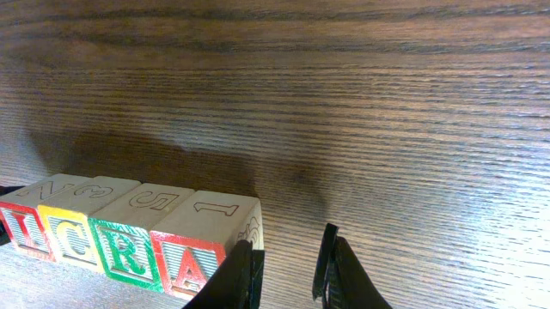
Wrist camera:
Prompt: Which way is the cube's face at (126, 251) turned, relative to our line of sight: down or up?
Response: Down

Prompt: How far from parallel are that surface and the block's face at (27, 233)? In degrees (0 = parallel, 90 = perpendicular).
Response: 1 degree

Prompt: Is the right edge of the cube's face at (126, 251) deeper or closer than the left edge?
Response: Closer

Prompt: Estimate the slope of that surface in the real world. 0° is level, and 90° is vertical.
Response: 0 degrees

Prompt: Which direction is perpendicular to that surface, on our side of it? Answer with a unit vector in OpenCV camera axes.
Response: x=-0.32, y=0.34, z=-0.88

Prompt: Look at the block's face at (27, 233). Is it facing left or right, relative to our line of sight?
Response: Left

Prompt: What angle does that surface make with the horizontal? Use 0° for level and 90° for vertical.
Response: 0 degrees

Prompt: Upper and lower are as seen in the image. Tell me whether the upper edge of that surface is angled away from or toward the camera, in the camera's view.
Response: Toward

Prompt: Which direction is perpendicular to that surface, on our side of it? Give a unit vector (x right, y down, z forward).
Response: x=-0.32, y=0.35, z=-0.88

